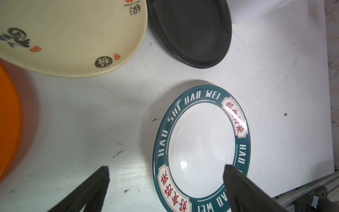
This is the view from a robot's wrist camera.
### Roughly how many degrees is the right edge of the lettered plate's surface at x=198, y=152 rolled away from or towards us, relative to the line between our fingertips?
25 degrees away from us

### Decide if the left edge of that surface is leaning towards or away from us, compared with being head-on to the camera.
towards us

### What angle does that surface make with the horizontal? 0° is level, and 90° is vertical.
1 degree

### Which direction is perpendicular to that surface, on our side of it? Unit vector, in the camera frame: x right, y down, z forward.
(0.44, -0.03, -0.90)

